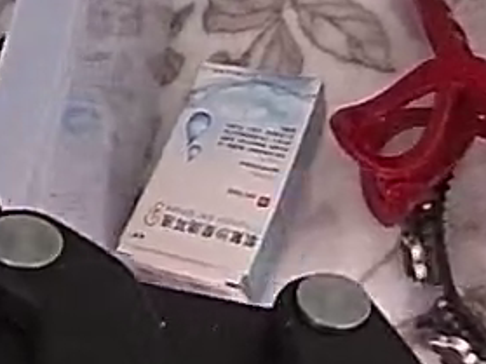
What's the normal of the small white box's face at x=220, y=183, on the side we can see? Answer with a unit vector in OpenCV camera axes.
x=-0.13, y=-0.46, z=-0.88
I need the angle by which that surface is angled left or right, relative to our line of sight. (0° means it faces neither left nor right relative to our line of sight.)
Left by 10 degrees.
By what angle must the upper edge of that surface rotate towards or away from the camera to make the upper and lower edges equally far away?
Turn it towards the camera by 28 degrees.
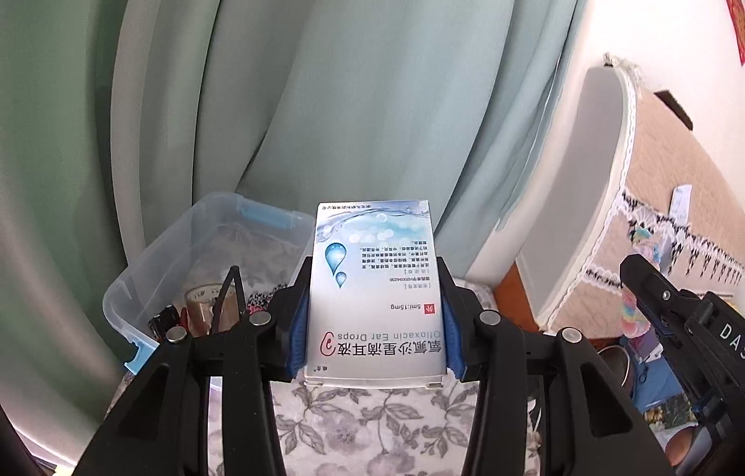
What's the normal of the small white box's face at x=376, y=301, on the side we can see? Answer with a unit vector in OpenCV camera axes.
x=-0.05, y=-0.46, z=-0.89
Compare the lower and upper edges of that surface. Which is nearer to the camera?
Lower.
